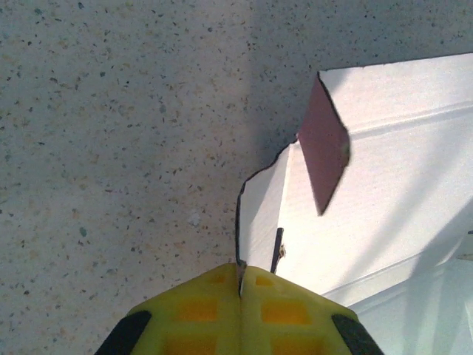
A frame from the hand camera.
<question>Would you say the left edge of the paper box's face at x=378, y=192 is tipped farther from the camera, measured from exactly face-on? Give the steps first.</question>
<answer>Normal (right, down, forward): (0.30, 0.38, -0.87)
Result: No</answer>
